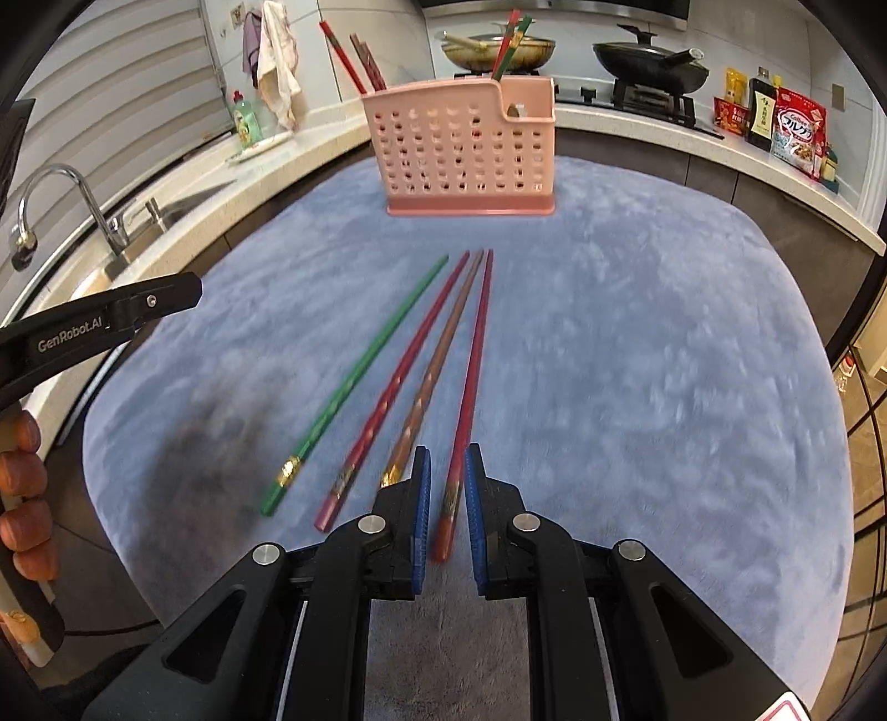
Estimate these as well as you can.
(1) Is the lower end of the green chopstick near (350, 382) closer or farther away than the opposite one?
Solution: closer
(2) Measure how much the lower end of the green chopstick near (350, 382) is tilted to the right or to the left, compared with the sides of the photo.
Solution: left by 35°
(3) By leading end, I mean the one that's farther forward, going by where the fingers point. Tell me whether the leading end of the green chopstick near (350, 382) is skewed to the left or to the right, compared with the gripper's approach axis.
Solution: right
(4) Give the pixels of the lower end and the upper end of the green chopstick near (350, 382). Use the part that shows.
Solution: (262, 514) and (447, 255)
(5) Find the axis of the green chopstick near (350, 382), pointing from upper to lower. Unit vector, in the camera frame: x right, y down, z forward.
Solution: x=-0.43, y=0.72, z=-0.54
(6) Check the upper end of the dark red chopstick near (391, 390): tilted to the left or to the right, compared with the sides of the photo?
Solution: right
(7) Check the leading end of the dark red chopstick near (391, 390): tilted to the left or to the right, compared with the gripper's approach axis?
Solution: right
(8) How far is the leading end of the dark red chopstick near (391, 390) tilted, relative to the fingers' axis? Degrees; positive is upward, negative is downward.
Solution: 39
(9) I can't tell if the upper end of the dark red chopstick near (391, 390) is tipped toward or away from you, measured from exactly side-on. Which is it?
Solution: away
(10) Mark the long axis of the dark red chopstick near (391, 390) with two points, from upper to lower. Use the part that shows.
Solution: (468, 252) and (320, 530)
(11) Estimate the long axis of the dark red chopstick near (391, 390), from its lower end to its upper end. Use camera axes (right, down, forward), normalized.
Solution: x=0.34, y=-0.74, z=0.58
